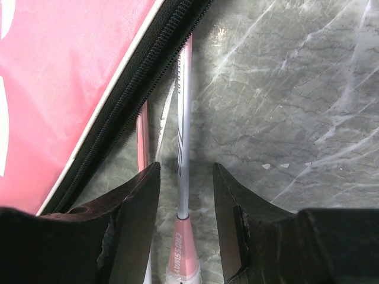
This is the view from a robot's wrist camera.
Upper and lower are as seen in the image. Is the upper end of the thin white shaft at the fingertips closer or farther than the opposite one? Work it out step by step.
Ends: upper (x=185, y=35); lower (x=182, y=219)
Axis, lower to upper (right, down, forward): [0.02, -0.94, -0.34]
Result: closer
